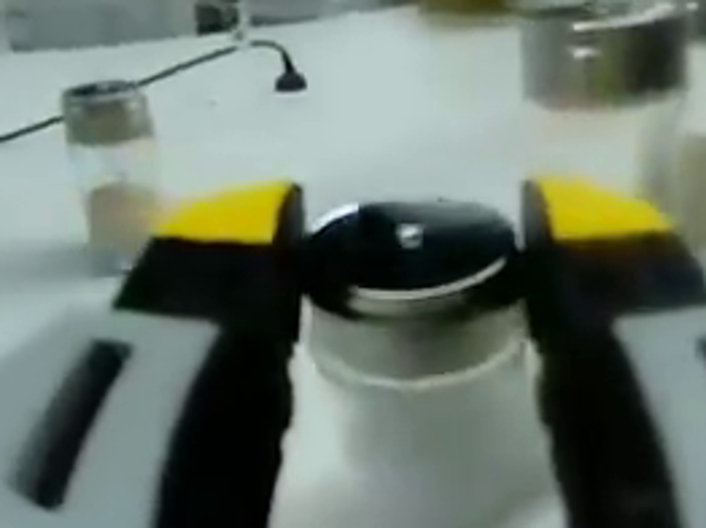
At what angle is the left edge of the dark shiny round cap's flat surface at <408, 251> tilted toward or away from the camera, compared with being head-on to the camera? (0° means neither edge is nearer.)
Away by 6°.
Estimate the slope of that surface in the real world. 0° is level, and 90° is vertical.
9°.
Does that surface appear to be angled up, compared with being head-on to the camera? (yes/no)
Yes.
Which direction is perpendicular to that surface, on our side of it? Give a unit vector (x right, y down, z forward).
x=-0.10, y=-0.76, z=-0.65
